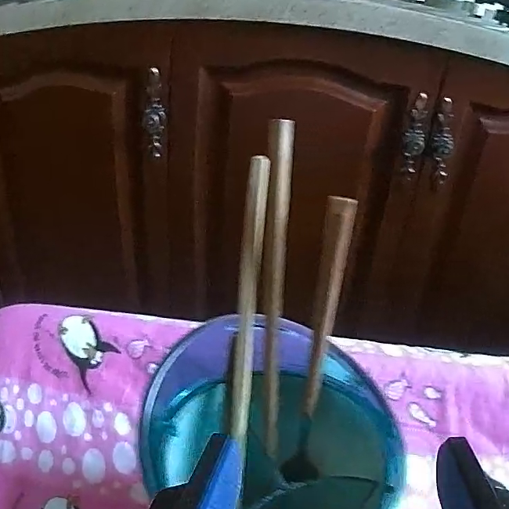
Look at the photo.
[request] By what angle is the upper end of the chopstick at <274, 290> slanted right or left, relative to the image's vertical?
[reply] Right by 2°.
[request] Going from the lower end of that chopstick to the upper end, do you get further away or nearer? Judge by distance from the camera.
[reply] Nearer.
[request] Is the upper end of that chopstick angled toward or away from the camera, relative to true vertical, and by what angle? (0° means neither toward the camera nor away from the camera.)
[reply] Away by 23°.
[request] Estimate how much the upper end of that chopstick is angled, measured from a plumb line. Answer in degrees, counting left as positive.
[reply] 4
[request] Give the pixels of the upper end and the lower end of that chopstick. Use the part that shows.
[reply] <283, 119> and <270, 461>
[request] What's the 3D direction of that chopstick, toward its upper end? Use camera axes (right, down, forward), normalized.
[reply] x=0.03, y=-0.98, z=-0.20
